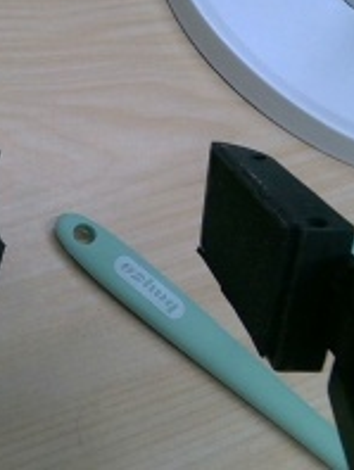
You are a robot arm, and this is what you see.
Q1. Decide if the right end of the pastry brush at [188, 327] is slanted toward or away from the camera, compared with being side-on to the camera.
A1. Away

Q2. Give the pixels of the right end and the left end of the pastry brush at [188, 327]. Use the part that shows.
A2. [351, 464] and [57, 217]

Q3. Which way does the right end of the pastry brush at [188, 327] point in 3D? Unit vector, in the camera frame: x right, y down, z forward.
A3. x=0.77, y=0.64, z=0.09

